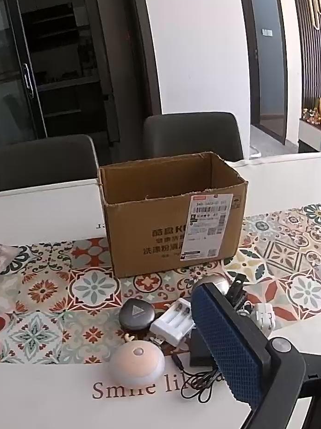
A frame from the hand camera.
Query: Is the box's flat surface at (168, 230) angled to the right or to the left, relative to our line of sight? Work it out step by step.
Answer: Normal (right, down, forward): x=0.28, y=0.52, z=-0.81
Result: To the right
